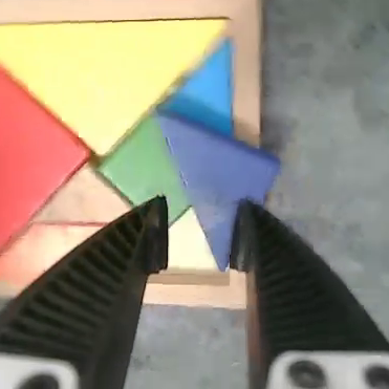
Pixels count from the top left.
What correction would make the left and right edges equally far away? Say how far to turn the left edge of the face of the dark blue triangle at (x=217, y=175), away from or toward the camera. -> turn it 7 deg toward the camera
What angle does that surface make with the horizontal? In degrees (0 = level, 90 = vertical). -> 1 deg
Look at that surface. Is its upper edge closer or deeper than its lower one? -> closer
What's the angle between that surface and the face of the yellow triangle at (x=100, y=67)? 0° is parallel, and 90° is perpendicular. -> 3 deg
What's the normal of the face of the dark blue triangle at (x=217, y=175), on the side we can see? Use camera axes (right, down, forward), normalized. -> (-0.16, 0.35, -0.92)
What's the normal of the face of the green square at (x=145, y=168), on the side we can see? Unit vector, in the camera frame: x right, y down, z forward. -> (-0.14, 0.33, -0.93)
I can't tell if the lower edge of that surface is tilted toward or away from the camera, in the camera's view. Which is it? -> away from the camera
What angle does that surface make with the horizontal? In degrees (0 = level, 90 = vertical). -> 1 deg
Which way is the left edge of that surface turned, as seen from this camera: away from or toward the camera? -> away from the camera
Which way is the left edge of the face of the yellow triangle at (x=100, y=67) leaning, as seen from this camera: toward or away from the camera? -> away from the camera
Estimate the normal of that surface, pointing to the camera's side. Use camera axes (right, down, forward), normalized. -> (-0.11, 0.35, -0.93)
